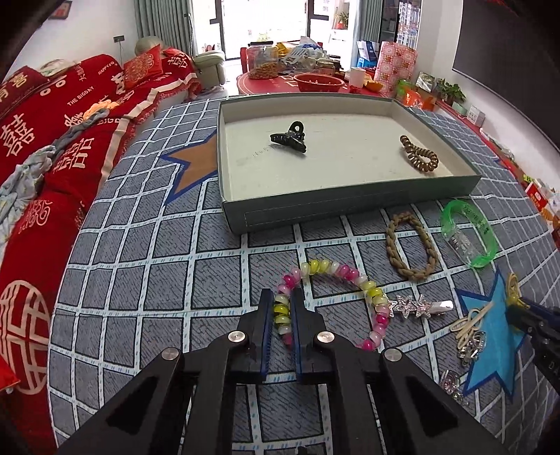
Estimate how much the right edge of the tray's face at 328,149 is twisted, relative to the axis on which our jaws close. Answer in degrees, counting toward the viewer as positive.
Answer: 1
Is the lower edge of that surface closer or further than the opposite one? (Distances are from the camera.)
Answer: Closer
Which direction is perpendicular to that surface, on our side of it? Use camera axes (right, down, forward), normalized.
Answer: x=-0.01, y=-0.61, z=-0.79
